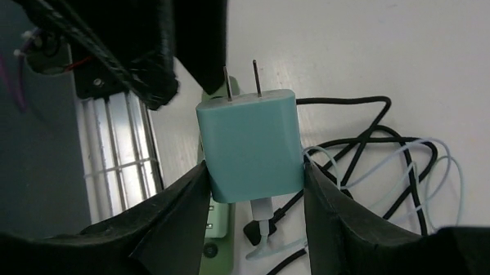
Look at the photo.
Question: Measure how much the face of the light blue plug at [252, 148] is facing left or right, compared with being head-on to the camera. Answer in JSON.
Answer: {"direction": "right", "degrees": 1}

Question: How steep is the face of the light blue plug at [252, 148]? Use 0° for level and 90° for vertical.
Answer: 29°

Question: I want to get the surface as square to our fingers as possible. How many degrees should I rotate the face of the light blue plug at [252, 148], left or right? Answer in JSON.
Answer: {"turn": "left", "degrees": 6}

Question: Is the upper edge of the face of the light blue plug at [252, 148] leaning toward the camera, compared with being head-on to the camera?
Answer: Yes

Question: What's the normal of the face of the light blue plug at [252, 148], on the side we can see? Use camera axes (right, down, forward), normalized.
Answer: [0.00, 0.25, -0.97]

